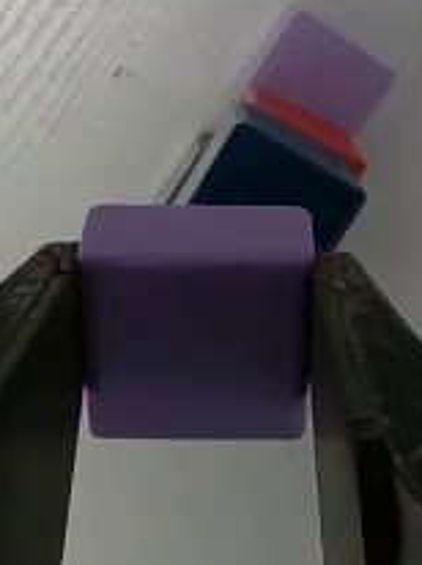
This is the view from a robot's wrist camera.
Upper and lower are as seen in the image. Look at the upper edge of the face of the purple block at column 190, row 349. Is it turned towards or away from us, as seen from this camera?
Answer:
Towards.
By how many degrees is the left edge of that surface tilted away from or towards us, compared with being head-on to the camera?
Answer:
2° away.
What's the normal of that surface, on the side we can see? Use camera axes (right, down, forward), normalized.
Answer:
(-0.01, 0.54, -0.84)
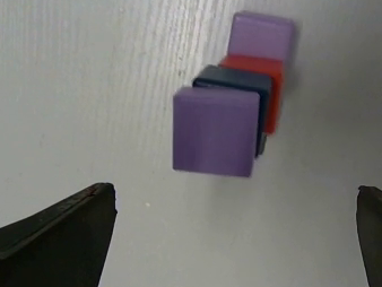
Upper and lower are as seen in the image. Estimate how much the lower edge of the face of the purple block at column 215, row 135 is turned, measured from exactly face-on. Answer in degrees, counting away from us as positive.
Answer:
18
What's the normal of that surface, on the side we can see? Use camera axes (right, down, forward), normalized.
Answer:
(-0.17, 0.33, -0.93)
